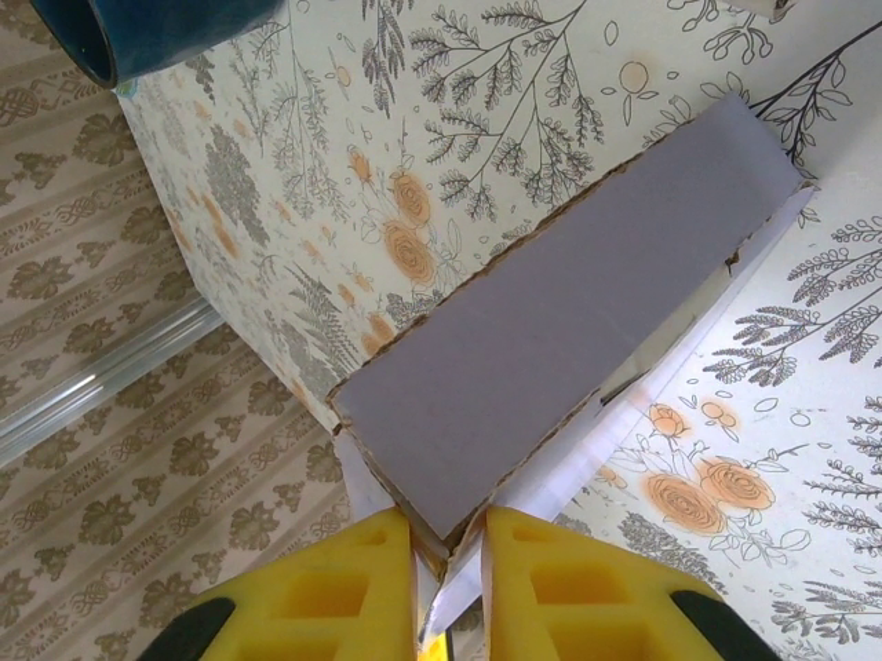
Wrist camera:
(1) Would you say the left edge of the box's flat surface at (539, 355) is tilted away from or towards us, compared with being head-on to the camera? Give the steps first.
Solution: Normal (right, down, forward): [0.18, -0.37, -0.91]
Result: Towards
